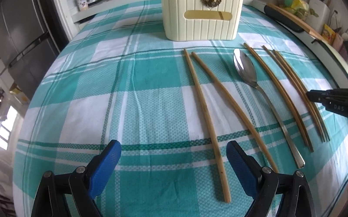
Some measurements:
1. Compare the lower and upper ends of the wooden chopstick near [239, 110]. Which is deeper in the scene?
The upper end.
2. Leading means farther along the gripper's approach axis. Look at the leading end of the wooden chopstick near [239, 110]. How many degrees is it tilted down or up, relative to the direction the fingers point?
38 deg up.
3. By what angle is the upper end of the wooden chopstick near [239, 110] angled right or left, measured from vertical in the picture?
35 deg left.
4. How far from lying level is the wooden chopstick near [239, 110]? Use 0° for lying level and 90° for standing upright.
1 deg.
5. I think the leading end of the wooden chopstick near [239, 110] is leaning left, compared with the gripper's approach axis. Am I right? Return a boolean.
True
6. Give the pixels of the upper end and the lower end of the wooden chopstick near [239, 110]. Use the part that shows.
[191, 52] and [277, 173]
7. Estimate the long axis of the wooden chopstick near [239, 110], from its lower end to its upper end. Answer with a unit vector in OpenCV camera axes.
x=-0.37, y=-0.76, z=0.53
